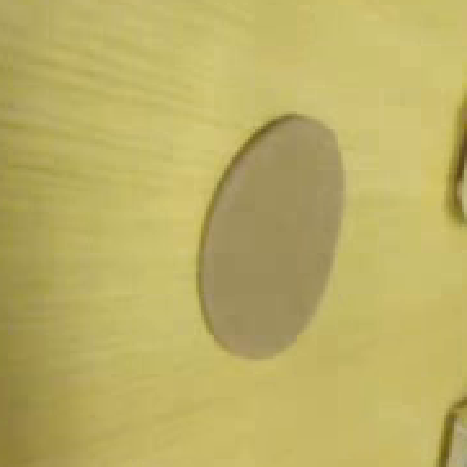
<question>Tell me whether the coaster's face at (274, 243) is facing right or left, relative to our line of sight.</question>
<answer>right</answer>
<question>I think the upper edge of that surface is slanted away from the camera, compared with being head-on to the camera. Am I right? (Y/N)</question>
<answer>N</answer>
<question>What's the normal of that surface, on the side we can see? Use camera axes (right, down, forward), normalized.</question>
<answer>(0.76, 0.21, -0.61)</answer>
